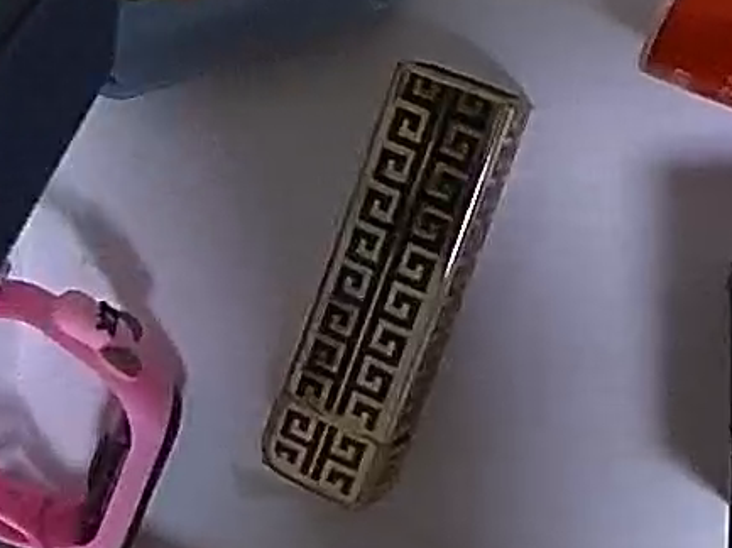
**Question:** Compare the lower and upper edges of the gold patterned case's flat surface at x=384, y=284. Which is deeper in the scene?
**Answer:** Lower.

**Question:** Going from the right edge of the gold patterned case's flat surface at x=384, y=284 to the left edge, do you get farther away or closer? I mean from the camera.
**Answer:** Farther away.

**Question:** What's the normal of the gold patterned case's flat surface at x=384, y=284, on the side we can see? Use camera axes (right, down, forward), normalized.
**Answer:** [-0.38, 0.16, -0.91]

